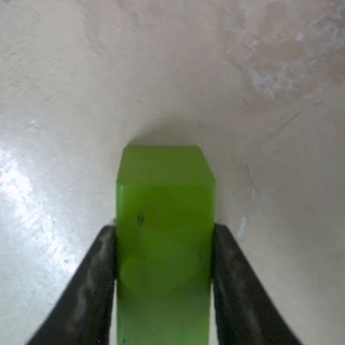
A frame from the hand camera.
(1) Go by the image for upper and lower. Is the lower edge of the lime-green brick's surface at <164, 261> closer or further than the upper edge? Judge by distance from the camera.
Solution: Further.
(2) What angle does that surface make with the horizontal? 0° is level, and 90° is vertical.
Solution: 4 degrees.
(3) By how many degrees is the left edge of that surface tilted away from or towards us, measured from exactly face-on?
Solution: Towards us by 5 degrees.
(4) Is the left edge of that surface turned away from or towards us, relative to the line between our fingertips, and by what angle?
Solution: Towards us by 4 degrees.
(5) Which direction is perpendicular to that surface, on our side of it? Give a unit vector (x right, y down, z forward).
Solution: (0.10, 0.35, -0.93)
